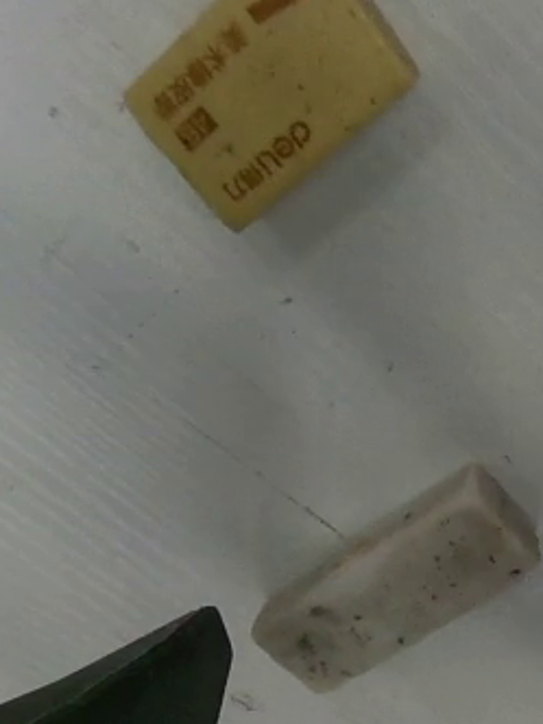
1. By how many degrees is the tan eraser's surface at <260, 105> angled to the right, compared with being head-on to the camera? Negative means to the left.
-15
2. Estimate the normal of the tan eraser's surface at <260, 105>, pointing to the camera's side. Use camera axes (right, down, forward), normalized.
(-0.25, 0.39, -0.89)
